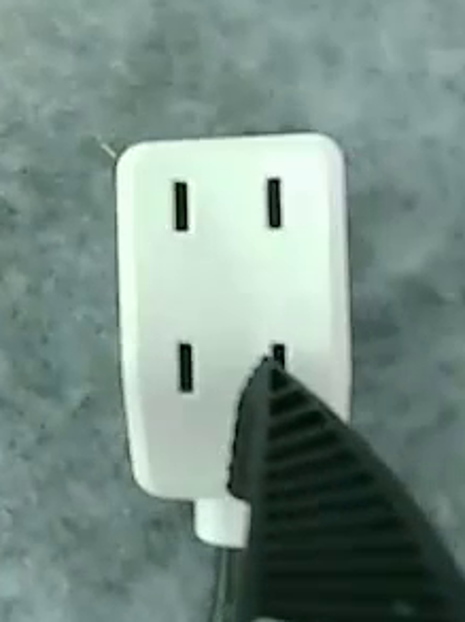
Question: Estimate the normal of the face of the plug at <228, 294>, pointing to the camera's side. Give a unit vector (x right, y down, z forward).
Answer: (0.03, 0.04, -1.00)

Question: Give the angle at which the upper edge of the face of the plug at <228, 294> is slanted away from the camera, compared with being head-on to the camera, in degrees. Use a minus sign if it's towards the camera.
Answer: -1

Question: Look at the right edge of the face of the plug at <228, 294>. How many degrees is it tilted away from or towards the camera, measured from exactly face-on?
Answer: 2° away.

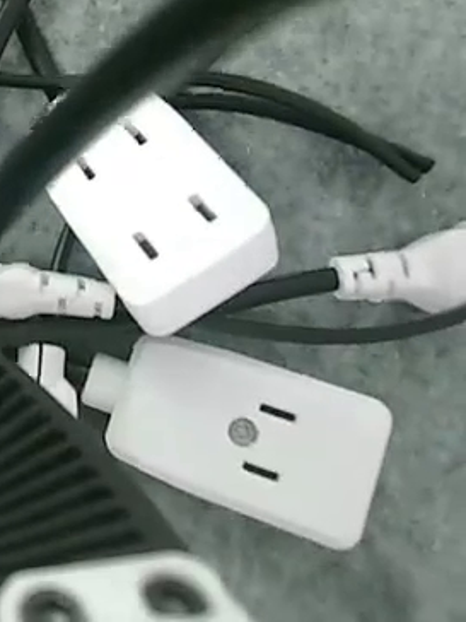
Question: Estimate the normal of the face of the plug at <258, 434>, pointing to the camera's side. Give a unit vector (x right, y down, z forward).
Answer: (0.26, 0.01, -0.96)

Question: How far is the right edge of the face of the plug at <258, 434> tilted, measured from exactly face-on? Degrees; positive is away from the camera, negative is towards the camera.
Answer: 17

